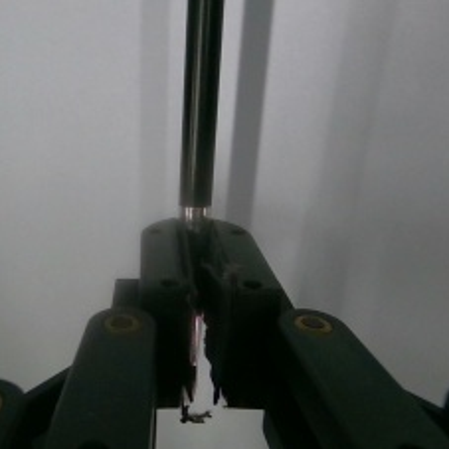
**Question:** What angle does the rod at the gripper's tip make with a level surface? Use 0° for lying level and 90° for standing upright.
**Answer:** 0°

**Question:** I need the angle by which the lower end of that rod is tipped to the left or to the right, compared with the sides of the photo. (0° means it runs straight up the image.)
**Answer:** 3° left

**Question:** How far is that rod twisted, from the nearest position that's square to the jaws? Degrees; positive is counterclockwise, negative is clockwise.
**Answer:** -1

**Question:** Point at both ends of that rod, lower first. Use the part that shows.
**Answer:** (196, 211) and (207, 0)

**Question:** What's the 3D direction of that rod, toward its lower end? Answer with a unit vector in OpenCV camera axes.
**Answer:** (-0.07, 0.97, 0.25)

